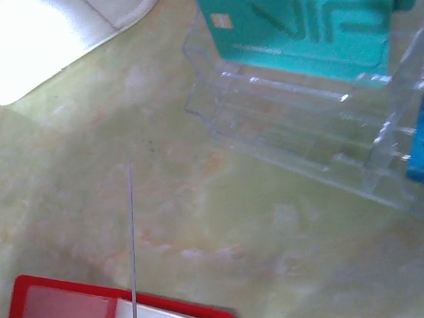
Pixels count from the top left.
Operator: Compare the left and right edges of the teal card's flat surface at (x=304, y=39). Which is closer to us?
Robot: Right
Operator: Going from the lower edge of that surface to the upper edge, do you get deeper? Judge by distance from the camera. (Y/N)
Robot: N
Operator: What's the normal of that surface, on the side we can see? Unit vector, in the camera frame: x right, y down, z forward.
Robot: x=-0.54, y=0.80, z=-0.28
